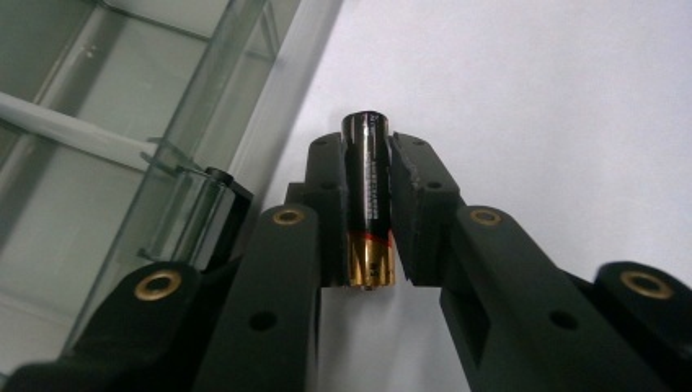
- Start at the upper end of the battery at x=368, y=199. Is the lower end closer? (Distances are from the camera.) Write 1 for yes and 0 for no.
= 1
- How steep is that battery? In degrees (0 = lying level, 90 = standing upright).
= 3°
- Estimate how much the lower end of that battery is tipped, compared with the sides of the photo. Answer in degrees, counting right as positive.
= 2
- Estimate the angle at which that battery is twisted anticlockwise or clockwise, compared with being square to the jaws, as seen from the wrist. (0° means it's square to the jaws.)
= 2° anticlockwise
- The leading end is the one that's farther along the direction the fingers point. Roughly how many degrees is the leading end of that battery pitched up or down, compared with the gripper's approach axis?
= 63° up
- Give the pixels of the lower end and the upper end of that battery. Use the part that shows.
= x=371, y=288 and x=364, y=111
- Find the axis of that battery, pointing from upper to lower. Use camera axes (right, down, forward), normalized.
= [0.03, 0.99, -0.16]
